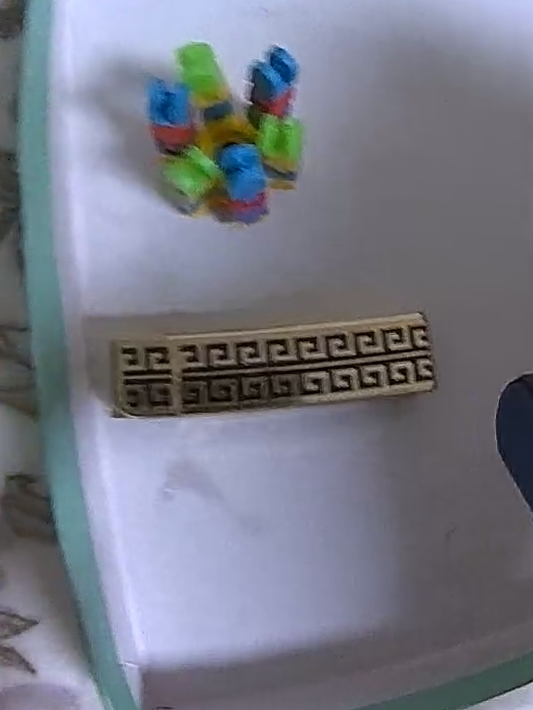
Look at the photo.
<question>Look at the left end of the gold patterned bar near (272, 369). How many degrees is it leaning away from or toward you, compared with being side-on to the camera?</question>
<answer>toward by 6°</answer>
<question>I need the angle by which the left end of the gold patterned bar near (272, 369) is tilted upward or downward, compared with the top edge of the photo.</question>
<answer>down by 5°</answer>
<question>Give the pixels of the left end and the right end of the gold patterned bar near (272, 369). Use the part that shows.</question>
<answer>(110, 378) and (433, 350)</answer>
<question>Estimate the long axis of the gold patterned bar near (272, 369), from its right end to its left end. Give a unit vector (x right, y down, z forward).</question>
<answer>x=-0.99, y=0.08, z=-0.09</answer>
